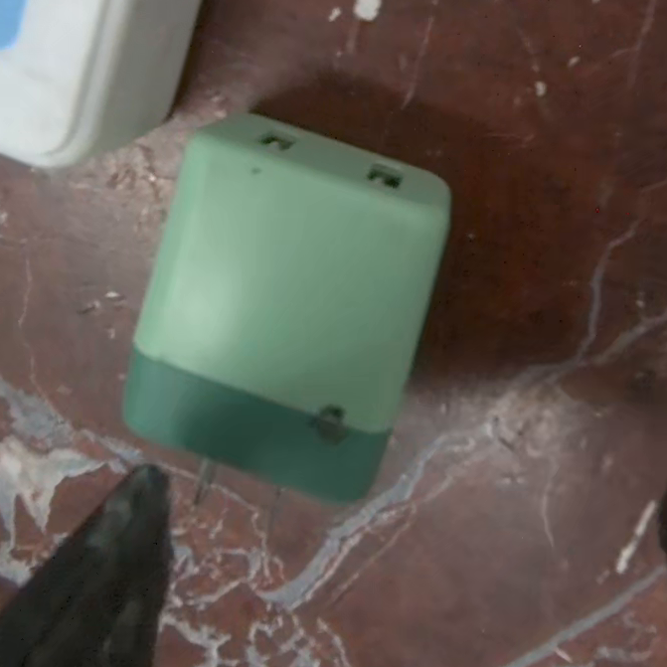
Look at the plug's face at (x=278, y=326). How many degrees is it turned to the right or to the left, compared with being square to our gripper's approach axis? 5° left.
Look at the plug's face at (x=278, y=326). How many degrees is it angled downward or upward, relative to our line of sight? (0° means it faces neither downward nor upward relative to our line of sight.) 26° down.
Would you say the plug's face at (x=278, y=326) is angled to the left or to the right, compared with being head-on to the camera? Left.
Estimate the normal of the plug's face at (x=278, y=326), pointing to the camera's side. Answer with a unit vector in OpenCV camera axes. x=-0.18, y=0.43, z=-0.88
